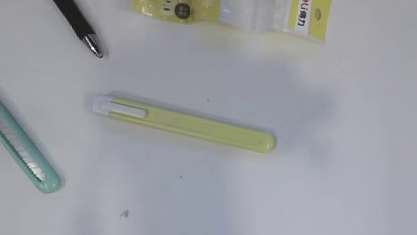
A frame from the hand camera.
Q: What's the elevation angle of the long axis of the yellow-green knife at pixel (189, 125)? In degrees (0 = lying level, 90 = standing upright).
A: 2 degrees.
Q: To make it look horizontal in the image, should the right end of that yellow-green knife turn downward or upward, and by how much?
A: Turn it up by 14 degrees.
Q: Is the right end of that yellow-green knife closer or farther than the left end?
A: Closer.
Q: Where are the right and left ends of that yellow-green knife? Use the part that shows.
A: (275, 146) and (94, 101)
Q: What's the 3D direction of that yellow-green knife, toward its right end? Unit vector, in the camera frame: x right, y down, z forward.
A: x=0.96, y=0.23, z=-0.13
